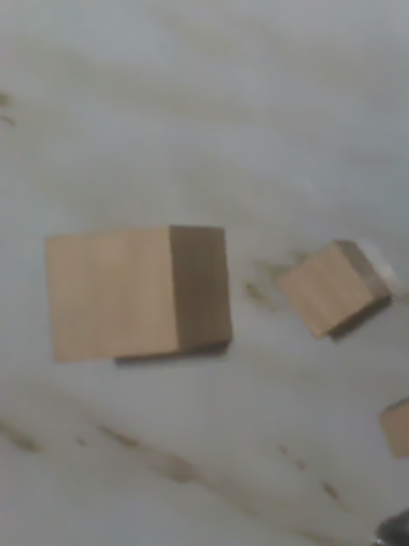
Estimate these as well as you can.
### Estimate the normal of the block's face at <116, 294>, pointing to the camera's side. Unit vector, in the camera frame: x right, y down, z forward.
(-0.43, 0.04, -0.90)

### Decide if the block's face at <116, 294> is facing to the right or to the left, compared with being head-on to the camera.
to the left

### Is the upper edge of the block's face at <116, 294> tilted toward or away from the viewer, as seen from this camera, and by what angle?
toward the viewer by 4°

